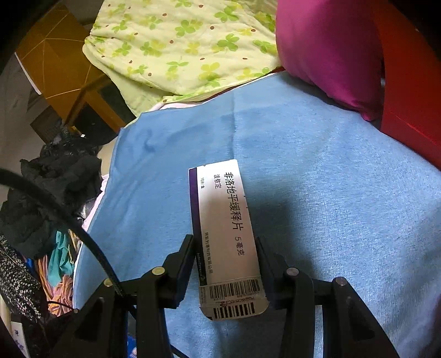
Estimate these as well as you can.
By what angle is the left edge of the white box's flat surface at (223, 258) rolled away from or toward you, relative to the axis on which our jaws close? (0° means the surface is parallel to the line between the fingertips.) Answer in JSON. {"direction": "away", "degrees": 7}
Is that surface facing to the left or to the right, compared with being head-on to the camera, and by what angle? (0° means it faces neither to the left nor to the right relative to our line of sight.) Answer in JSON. {"direction": "left", "degrees": 7}
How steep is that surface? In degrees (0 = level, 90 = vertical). 22°
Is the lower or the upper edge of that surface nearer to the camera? lower
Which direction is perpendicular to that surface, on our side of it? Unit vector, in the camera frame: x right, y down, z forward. [-0.14, -0.63, -0.76]
